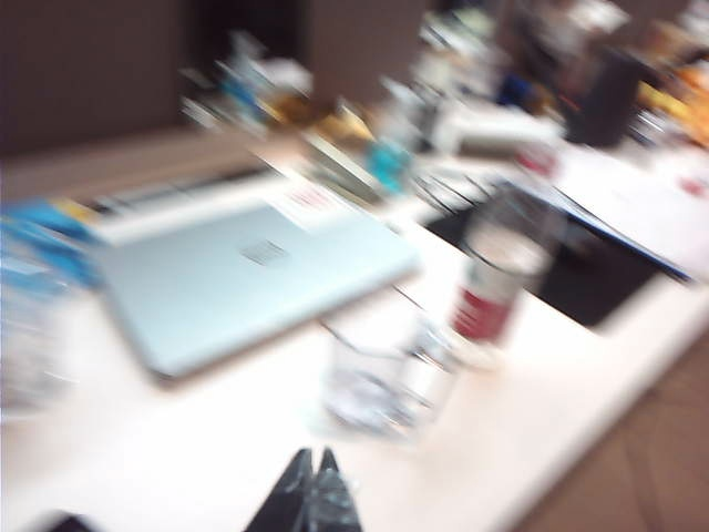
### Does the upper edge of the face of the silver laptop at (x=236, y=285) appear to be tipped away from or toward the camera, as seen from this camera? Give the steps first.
Normal (right, down, forward): x=0.08, y=-0.81, z=-0.58
Result: away from the camera

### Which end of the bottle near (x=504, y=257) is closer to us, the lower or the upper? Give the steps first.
Ends: upper (x=547, y=146); lower (x=464, y=362)
Axis, lower to upper (right, down, forward): x=0.18, y=-0.84, z=-0.51
Result: the upper end

